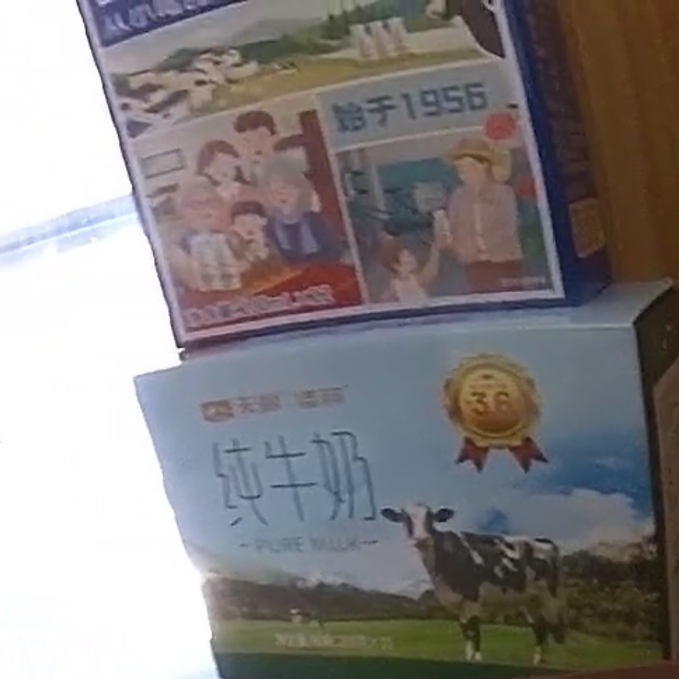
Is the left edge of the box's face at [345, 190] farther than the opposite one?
yes
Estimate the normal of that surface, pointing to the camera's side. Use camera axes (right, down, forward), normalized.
x=-0.40, y=0.21, z=-0.89
